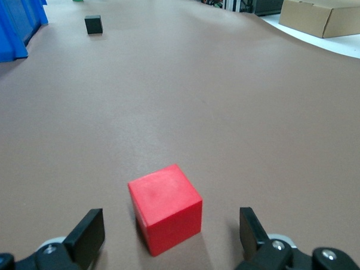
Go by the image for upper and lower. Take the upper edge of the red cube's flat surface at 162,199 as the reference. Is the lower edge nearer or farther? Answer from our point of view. nearer
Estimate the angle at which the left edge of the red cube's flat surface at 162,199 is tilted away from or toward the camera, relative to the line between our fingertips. 1° toward
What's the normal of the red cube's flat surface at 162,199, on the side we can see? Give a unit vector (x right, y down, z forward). x=-0.01, y=-0.76, z=-0.65
